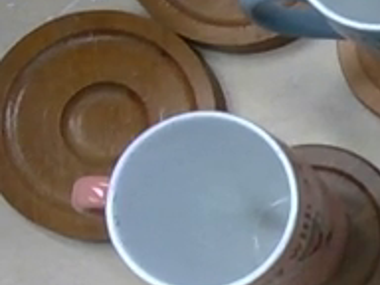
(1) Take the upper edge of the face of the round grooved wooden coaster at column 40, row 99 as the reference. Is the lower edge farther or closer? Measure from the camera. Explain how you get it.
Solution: Normal (right, down, forward): x=-0.45, y=-0.24, z=-0.86
Result: Closer.
